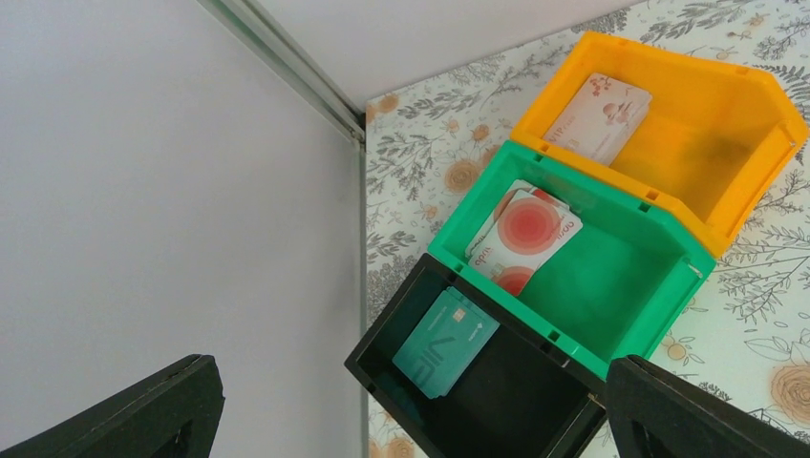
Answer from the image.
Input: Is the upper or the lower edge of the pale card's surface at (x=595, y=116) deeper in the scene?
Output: upper
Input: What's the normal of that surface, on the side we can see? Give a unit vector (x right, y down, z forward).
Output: x=-0.41, y=-0.29, z=-0.87
